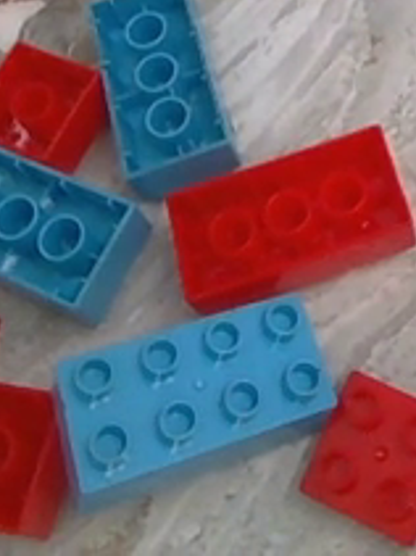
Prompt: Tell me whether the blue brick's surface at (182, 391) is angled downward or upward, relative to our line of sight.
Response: up

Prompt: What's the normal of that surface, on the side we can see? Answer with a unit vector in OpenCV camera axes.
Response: (0.12, -0.40, -0.91)

